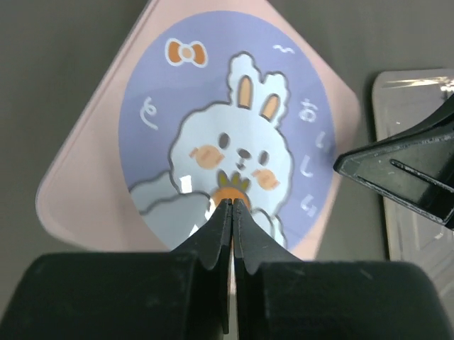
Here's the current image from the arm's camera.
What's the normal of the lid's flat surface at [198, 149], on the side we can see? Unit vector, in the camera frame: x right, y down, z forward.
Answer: [0.51, 0.05, -0.86]
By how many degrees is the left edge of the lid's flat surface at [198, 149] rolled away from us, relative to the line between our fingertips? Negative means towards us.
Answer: -32
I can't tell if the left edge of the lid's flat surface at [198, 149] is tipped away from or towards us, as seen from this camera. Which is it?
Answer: towards us
